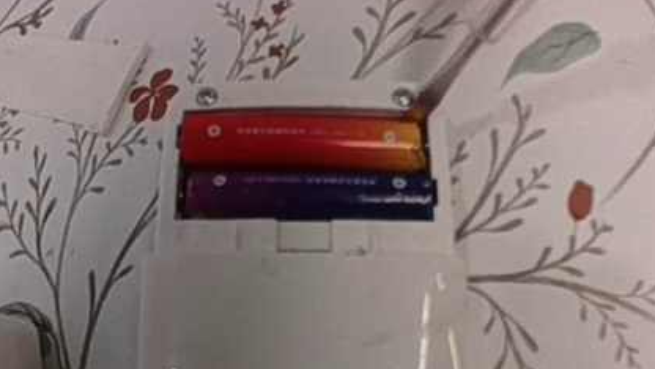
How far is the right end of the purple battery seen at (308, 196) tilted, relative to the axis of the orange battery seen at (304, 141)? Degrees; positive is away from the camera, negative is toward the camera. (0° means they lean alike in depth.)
-1

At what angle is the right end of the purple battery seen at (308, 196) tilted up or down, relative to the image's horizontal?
2 degrees down

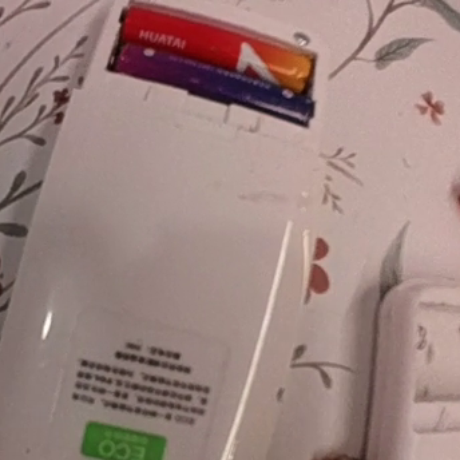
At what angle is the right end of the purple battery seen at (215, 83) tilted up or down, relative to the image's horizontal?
16 degrees down

